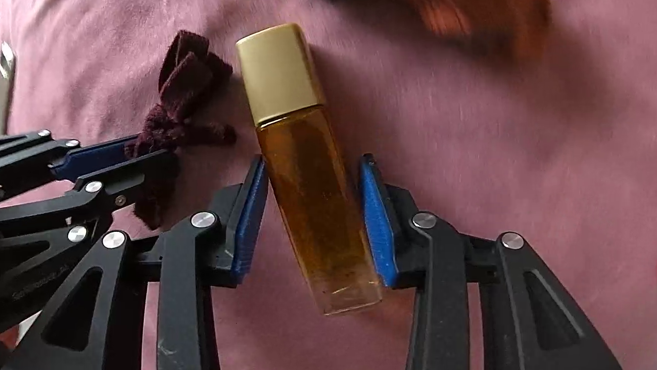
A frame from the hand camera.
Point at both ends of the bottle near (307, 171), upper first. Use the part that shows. (264, 29) and (354, 310)
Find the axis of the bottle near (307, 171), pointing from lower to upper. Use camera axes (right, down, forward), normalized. x=-0.31, y=-0.95, z=-0.07
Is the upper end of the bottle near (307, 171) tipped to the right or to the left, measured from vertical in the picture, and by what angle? 18 deg left.
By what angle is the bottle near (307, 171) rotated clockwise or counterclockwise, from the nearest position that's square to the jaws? 20 deg CCW.
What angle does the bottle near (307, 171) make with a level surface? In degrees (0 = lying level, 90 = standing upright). 4 deg.
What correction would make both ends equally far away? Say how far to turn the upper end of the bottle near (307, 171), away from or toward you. Turn it 1 deg away from me.
